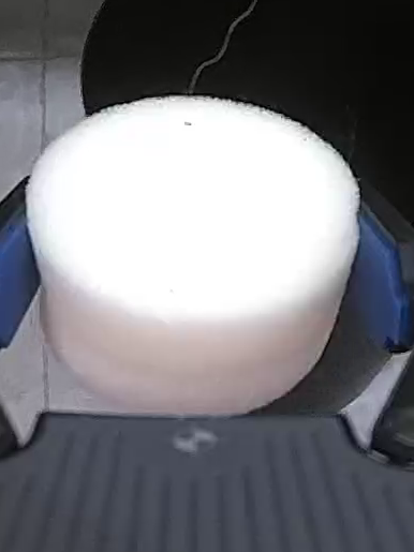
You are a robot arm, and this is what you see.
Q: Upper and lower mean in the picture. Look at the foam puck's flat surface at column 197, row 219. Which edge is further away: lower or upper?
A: Upper.
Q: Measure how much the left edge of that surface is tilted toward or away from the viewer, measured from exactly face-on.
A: 2 degrees toward.
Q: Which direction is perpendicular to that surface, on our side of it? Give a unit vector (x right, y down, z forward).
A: (0.03, -0.64, -0.77)
